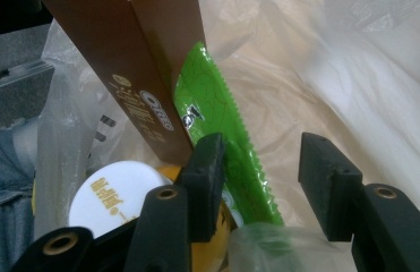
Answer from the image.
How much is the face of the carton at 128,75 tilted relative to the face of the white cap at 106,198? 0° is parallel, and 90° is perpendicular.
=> 89 deg
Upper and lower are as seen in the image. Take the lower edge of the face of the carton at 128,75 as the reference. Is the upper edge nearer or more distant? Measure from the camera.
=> nearer
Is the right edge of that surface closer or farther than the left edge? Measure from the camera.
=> closer
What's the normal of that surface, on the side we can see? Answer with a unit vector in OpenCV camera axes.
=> [-0.42, 0.81, -0.41]
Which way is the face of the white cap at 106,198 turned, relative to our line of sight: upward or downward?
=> upward
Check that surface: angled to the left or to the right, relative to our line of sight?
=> to the left
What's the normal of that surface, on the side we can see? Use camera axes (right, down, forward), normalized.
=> [-0.12, -0.48, -0.87]
